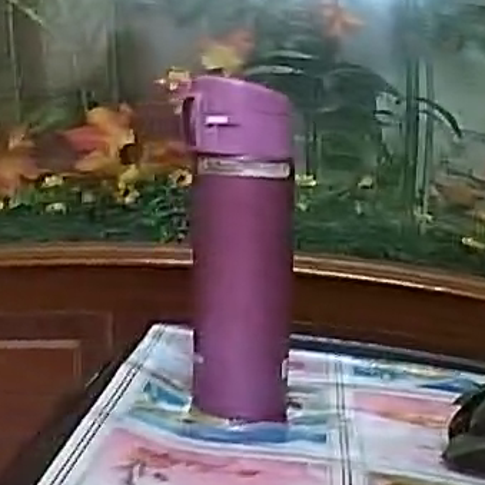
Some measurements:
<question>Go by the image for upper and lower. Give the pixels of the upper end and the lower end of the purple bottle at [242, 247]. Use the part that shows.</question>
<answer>[242, 76] and [237, 420]</answer>
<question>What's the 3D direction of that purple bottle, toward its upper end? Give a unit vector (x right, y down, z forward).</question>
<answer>(0.04, -0.99, -0.14)</answer>
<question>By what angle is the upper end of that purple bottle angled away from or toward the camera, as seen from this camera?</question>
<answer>9° toward the camera</answer>
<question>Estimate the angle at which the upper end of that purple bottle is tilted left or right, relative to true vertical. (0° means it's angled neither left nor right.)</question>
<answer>3° left</answer>
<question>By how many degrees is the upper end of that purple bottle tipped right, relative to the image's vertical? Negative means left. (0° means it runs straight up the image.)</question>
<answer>1</answer>
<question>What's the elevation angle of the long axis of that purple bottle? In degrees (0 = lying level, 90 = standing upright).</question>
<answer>86°</answer>
